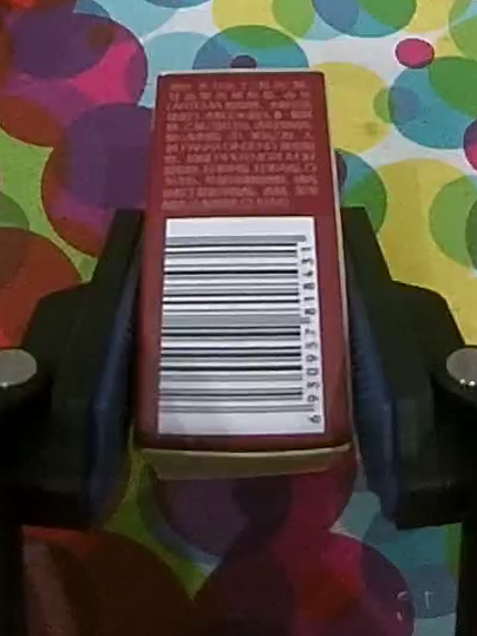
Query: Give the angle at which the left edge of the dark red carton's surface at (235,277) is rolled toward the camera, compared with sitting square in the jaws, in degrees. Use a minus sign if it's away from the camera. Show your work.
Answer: Normal (right, down, forward): (-0.02, -0.29, -0.96)
Line between the fingertips: (1.00, 0.00, 0.01)
Result: -2
